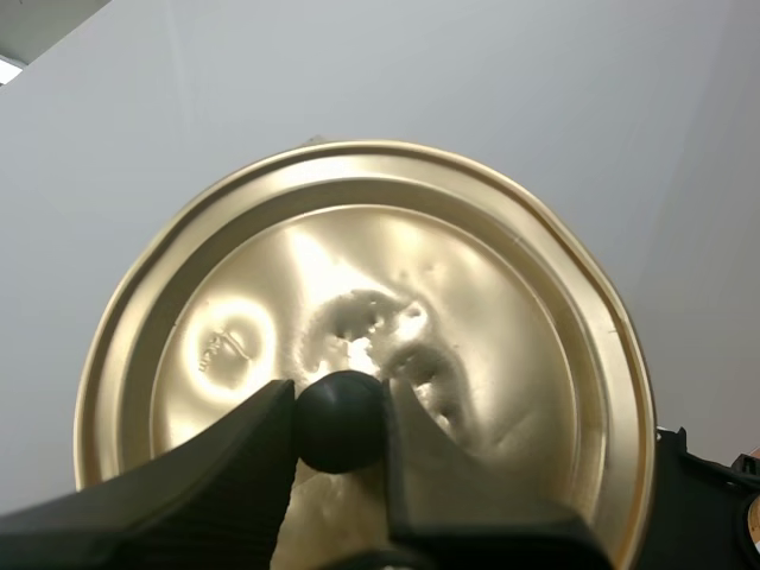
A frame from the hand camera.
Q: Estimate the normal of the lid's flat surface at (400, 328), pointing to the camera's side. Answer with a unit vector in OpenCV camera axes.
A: x=-0.05, y=-0.15, z=-0.99
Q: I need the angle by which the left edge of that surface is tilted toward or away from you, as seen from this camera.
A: 1° away from me
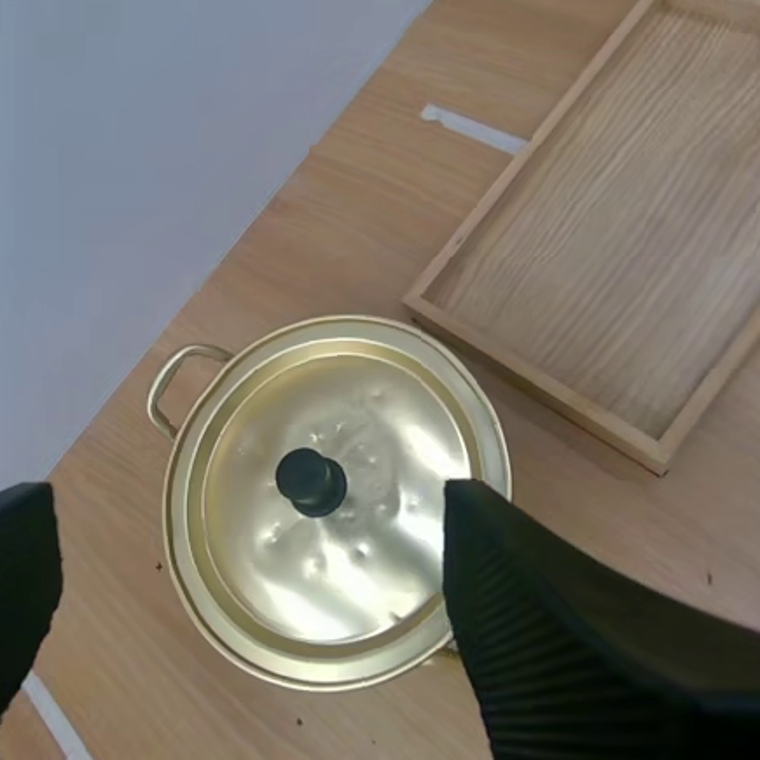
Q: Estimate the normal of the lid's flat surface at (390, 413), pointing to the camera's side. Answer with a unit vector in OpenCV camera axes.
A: x=-0.30, y=-0.32, z=-0.90
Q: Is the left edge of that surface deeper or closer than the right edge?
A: deeper
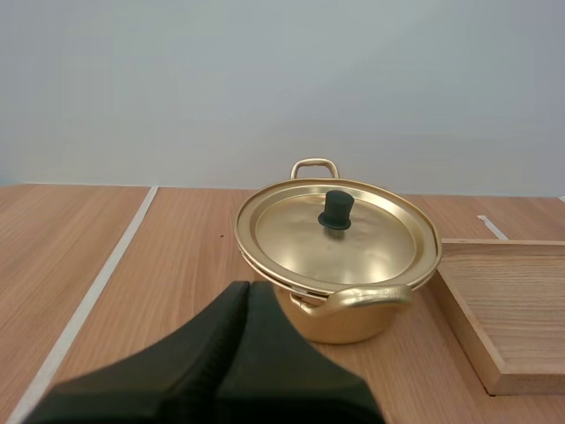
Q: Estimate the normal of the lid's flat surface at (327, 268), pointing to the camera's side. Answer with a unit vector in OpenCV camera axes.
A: x=0.04, y=-0.86, z=-0.51
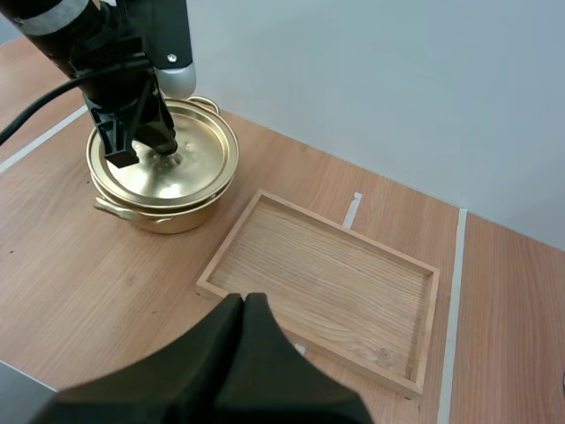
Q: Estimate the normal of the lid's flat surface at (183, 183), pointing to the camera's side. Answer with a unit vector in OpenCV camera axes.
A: x=0.16, y=-0.55, z=-0.82
